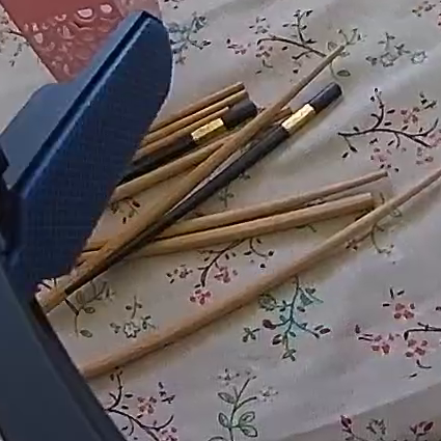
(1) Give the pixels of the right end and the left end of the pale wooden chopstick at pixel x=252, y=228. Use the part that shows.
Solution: x=375, y=196 and x=128, y=251
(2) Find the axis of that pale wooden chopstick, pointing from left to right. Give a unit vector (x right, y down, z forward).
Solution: x=0.93, y=-0.24, z=-0.27
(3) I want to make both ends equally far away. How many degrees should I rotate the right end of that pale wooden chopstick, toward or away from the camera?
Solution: turn it away from the camera by 14 degrees
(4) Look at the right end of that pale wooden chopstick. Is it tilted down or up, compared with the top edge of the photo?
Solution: up
